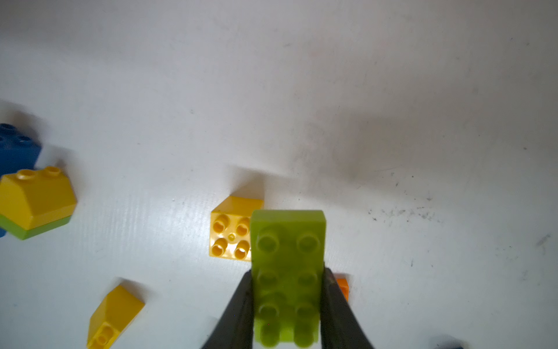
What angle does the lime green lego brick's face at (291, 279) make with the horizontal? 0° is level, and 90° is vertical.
3 degrees
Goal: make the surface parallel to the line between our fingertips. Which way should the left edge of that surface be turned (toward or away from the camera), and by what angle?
turn it away from the camera by 3 degrees
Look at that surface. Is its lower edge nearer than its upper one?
no
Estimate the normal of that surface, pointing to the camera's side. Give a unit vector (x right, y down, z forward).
(0.03, 0.15, -0.99)
